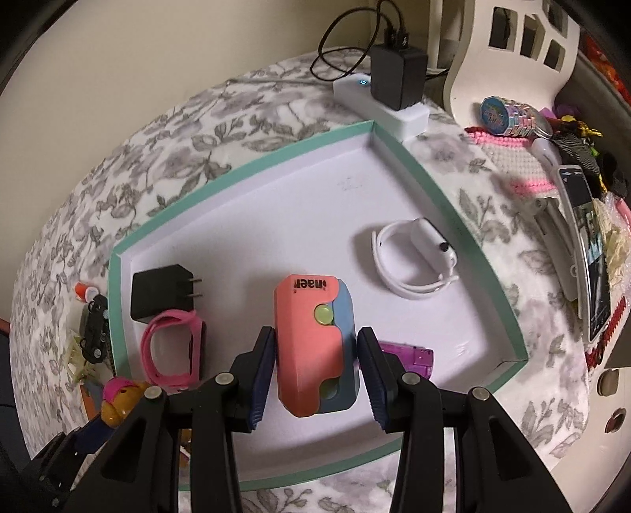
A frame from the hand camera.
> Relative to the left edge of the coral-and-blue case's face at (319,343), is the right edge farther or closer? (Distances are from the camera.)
farther
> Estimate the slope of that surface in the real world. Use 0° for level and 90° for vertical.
19°
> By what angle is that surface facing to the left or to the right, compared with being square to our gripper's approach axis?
right by 14°
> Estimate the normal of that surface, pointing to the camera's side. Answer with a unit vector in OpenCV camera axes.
(0.20, -0.42, -0.88)
